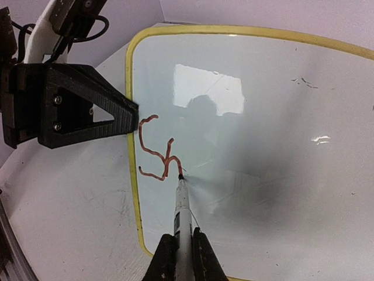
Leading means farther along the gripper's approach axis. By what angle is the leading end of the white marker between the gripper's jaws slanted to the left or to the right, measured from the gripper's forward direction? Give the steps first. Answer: Ends: upper <181, 175>; lower <184, 280>
Axis, lower to upper (right, down, forward): (-0.03, -0.31, 0.95)
Fingers: (-0.02, -0.44, 0.90)
Result: left by 1 degree
